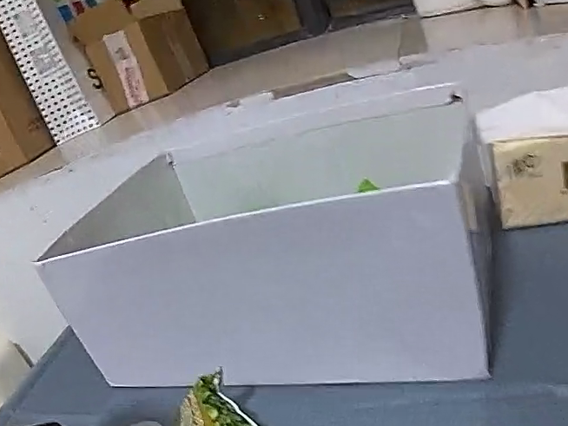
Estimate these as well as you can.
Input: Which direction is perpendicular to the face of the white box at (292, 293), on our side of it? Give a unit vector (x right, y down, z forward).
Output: x=-0.29, y=0.47, z=-0.83
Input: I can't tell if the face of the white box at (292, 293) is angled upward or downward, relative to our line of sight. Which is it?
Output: down
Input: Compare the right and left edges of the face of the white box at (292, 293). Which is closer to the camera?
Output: right
